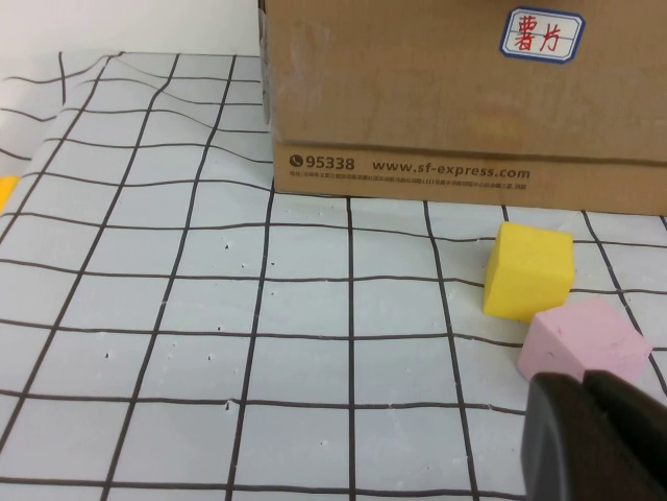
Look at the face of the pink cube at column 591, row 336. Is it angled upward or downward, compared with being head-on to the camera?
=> Upward.
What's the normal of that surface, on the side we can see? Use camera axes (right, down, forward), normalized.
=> (0.06, -0.75, -0.66)
